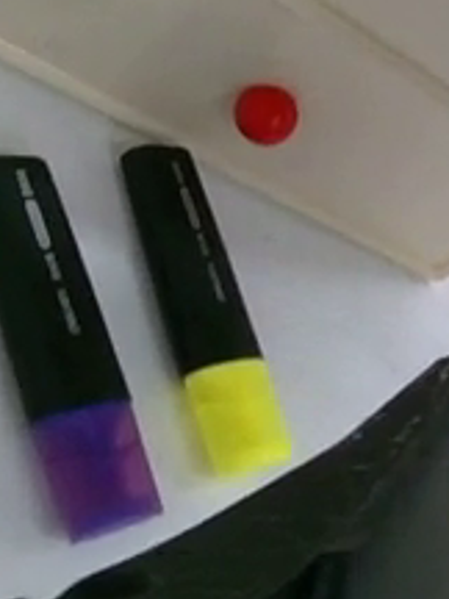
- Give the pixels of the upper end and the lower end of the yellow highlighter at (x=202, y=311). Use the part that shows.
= (x=149, y=144) and (x=254, y=475)
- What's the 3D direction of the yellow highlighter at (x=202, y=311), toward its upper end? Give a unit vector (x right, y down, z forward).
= (-0.29, -0.92, 0.25)
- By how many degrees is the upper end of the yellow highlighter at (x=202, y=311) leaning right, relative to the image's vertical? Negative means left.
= -18
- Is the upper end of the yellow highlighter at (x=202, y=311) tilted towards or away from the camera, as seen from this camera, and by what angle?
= 14 degrees away from the camera
